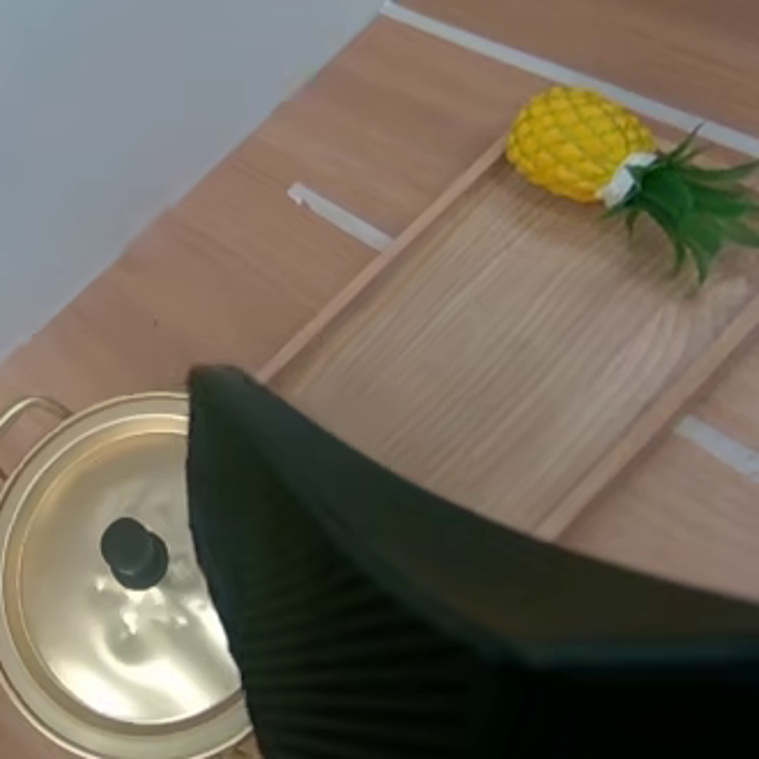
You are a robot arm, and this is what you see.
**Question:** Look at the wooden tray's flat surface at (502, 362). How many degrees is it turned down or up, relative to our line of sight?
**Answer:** 27° up

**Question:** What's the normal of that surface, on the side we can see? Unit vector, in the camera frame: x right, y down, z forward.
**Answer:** [-0.10, -0.44, -0.89]

